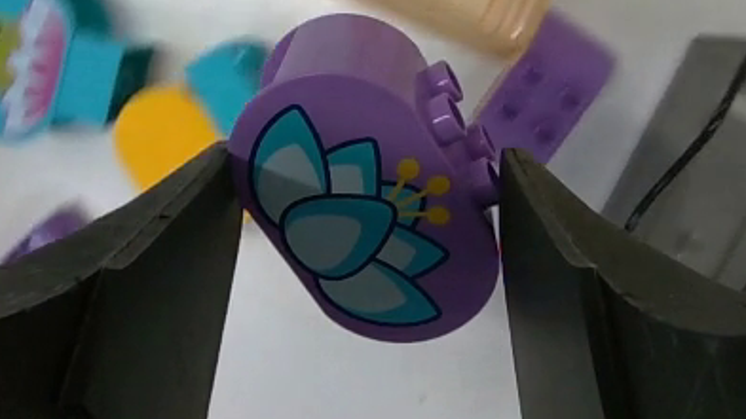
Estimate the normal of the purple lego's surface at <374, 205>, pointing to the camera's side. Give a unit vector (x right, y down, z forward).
x=-0.06, y=0.57, z=-0.82
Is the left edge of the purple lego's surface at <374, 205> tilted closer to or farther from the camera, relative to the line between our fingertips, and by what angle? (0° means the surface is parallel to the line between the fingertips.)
Farther by 1°
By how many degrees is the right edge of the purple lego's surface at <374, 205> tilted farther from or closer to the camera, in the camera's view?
Closer by 4°
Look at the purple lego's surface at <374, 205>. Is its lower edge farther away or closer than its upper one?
Farther away
